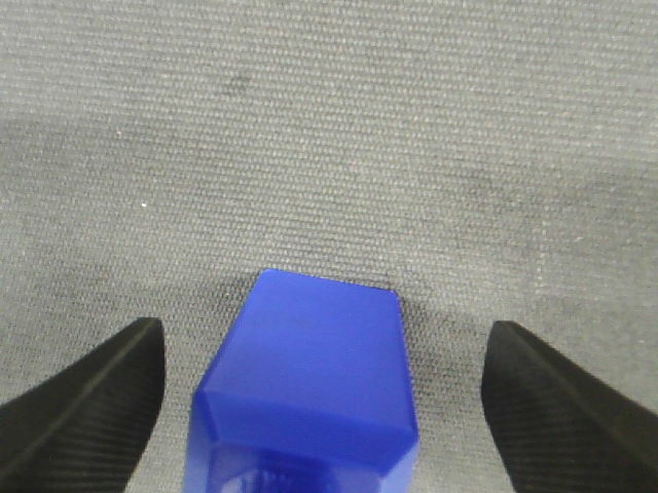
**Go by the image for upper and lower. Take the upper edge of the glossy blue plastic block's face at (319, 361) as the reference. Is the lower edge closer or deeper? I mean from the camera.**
Closer

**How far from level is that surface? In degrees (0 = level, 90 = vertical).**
88°

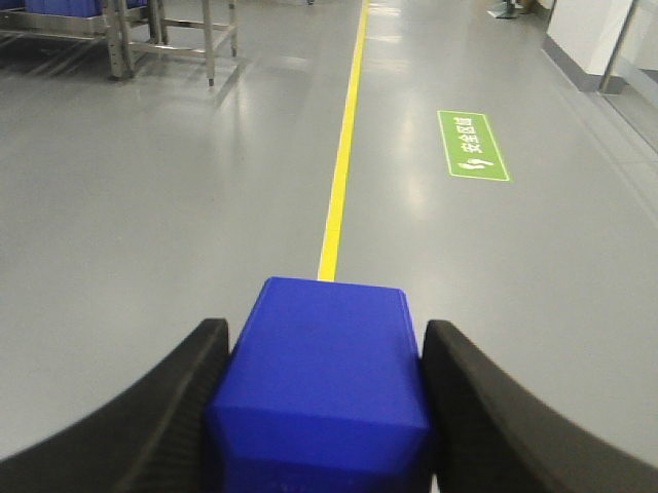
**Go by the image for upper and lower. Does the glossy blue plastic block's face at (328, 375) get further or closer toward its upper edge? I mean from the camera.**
Further

